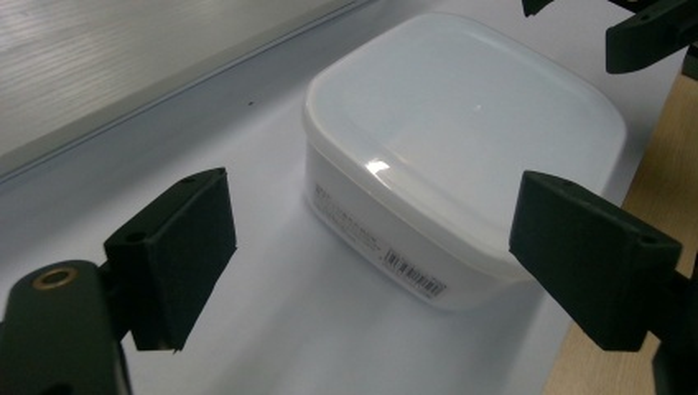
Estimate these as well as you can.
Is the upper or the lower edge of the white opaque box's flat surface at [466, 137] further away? upper
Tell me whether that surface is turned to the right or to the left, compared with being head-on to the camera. right
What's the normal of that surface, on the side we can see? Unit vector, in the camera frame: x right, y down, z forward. (0.19, -0.54, -0.82)
